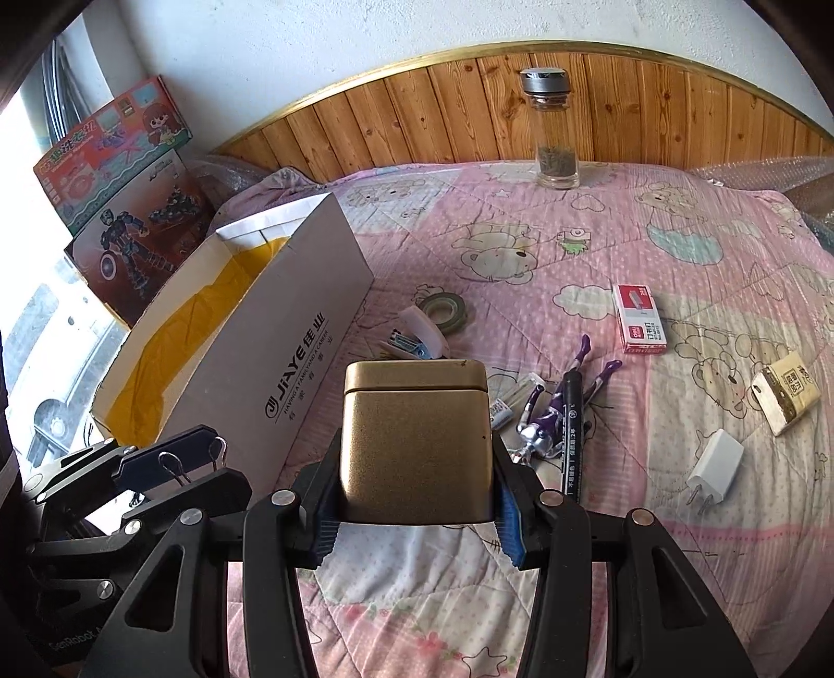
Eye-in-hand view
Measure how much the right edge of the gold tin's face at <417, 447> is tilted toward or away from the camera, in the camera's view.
toward by 5 deg
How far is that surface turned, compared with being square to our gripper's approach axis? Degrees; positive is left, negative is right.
6
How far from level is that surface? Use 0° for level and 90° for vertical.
18 deg
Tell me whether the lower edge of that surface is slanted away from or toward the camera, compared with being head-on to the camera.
toward
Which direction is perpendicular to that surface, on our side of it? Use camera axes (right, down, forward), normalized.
(-0.08, -0.46, -0.89)
